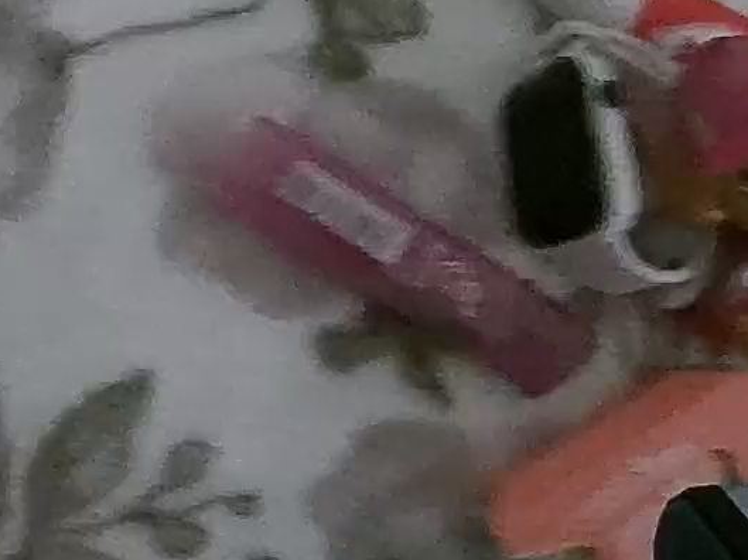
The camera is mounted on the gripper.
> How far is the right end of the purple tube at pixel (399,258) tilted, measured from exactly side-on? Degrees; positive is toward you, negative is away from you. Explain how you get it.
Ends: right (579,372); left (217,146)
Axis, left to right (right, down, forward): (0.84, 0.52, 0.14)
Result: -9
